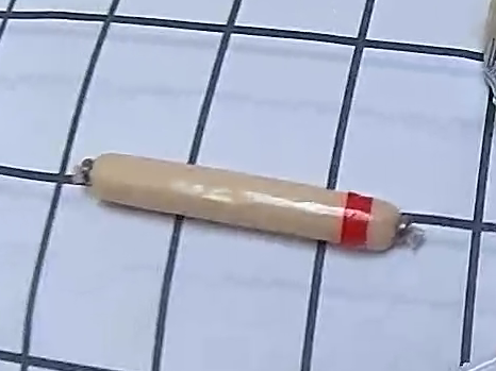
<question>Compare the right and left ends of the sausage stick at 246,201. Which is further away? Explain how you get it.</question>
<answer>Ends: right 418,231; left 77,172
Axis, left to right (right, down, forward): x=0.95, y=0.16, z=-0.27
Result: left</answer>
